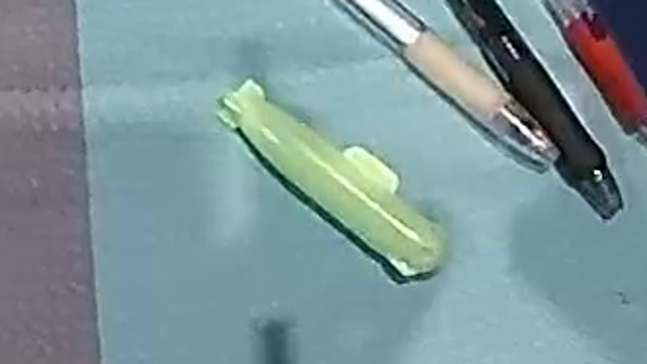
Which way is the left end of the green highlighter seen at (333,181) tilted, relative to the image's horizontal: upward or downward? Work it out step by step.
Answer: Ends: left (225,92); right (443,266)
Result: Up
